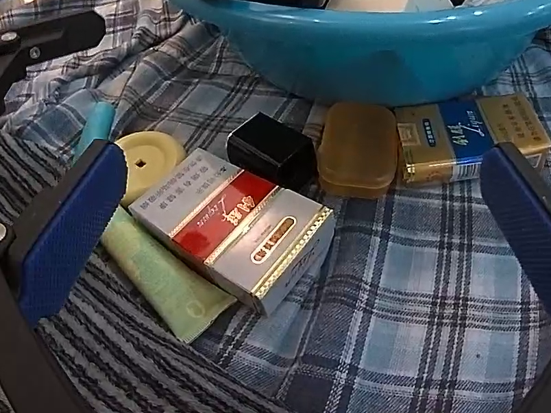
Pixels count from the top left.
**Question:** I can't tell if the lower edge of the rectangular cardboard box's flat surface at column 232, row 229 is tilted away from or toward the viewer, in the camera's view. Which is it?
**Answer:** Toward.

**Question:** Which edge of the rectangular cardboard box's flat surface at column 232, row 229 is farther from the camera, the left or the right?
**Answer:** Left.

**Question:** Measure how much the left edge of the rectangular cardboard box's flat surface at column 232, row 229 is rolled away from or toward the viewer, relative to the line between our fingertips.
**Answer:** 7 degrees away.

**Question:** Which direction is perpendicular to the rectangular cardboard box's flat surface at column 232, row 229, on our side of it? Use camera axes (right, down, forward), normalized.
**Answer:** (-0.16, -0.61, -0.78)

